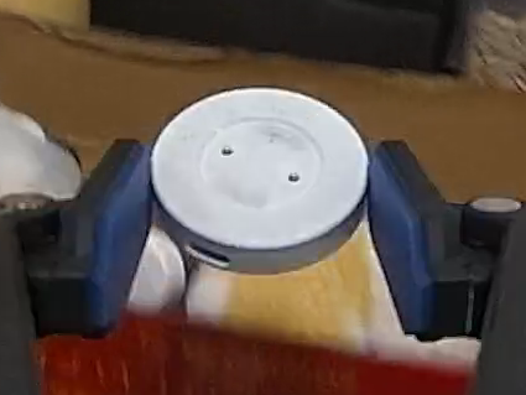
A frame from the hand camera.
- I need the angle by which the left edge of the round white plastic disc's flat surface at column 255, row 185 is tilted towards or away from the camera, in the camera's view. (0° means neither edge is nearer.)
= away by 3 degrees
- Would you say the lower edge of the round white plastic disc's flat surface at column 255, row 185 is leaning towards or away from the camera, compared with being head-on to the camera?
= towards
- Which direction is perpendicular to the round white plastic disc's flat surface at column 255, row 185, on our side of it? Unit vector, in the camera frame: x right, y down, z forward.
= (-0.03, -0.60, -0.80)
